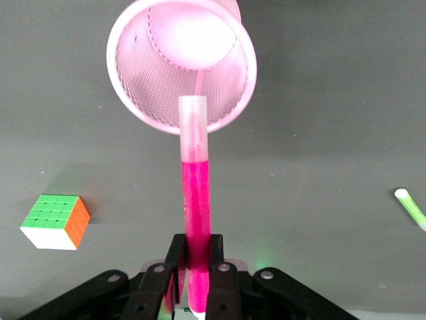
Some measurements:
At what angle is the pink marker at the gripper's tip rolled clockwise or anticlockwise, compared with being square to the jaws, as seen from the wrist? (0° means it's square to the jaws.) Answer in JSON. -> {"direction": "none", "degrees": 0}
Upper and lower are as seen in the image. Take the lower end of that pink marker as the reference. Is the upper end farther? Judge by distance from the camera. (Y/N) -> N
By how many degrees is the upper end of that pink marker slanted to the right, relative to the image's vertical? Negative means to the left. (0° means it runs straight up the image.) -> -2
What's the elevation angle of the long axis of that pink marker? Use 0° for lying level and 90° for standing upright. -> 35 deg
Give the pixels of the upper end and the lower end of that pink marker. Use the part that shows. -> <192, 95> and <200, 317>
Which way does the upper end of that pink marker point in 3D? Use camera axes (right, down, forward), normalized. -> [-0.02, -0.99, -0.15]
